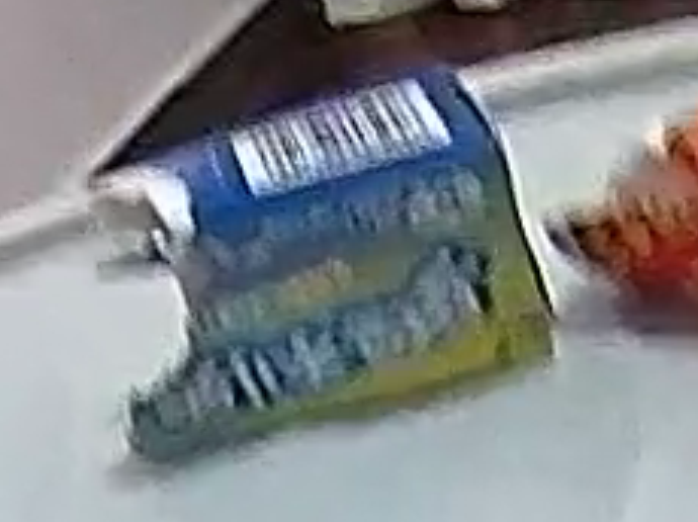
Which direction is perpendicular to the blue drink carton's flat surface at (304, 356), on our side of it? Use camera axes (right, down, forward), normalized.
x=0.01, y=0.39, z=-0.92
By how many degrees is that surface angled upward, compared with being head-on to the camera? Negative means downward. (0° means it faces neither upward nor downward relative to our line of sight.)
-26
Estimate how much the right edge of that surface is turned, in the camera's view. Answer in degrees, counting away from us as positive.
0
